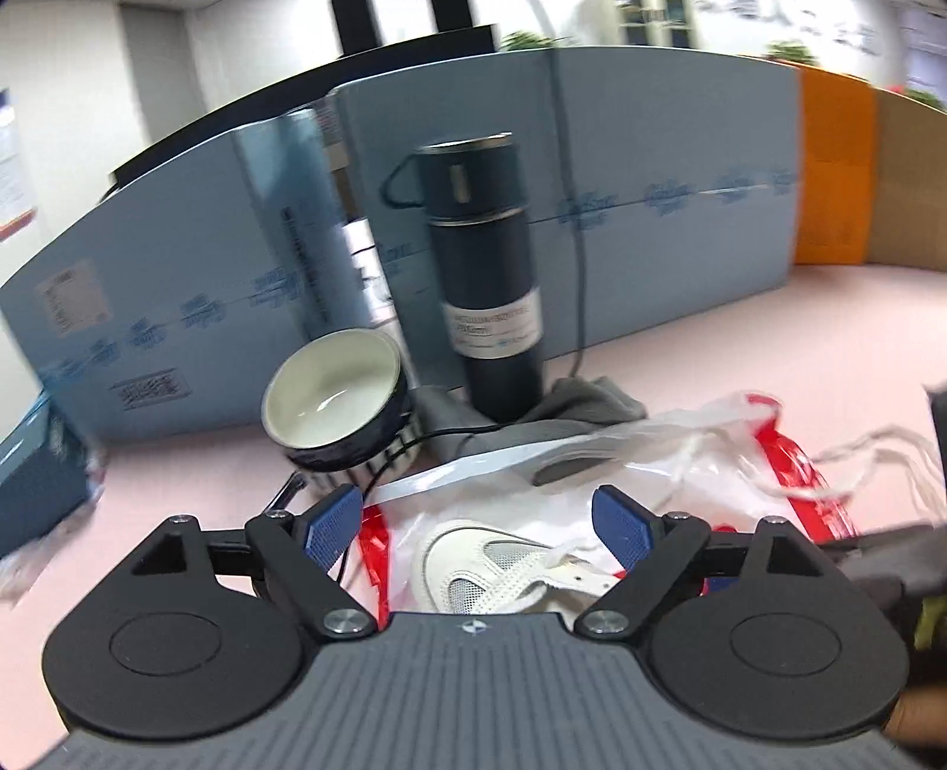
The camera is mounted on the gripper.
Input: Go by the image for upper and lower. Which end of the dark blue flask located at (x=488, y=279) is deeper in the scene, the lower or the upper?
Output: the lower end
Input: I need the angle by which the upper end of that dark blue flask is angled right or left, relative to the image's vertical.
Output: 10 deg left
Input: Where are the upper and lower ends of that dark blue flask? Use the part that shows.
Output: (x=461, y=138) and (x=513, y=421)
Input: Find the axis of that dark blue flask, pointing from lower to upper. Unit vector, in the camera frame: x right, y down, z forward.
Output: [-0.18, -0.78, -0.59]
